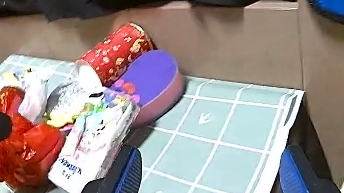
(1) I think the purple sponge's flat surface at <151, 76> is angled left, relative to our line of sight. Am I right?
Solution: Yes
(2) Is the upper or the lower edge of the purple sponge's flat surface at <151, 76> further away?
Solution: Upper
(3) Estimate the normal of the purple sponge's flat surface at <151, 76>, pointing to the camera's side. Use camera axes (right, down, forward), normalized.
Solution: x=-0.31, y=-0.60, z=-0.73
